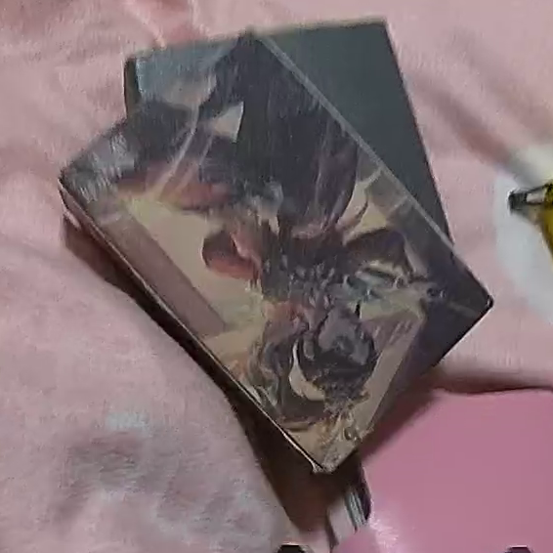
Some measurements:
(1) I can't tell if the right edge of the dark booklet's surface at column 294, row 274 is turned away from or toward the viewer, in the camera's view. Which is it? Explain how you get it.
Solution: Normal (right, down, forward): [0.19, -0.13, -0.97]
Result: Away from the viewer.
